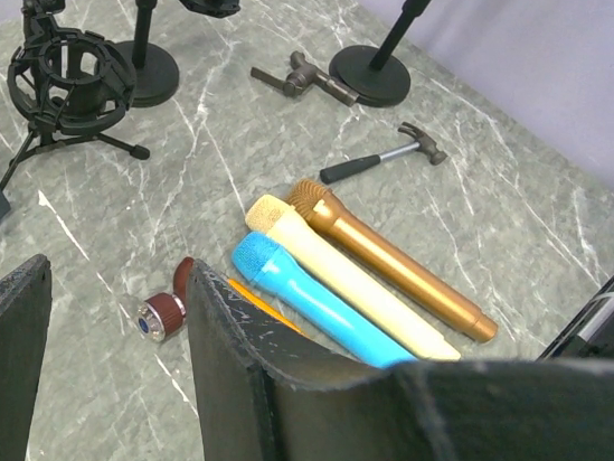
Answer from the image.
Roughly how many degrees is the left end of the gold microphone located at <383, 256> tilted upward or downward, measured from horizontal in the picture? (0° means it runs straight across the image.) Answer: 37° upward
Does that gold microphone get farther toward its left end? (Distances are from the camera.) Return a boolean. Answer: false
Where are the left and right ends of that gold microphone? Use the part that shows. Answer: <293, 188> and <491, 338>
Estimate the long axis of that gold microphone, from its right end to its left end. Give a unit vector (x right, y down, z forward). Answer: (-0.77, -0.62, -0.11)
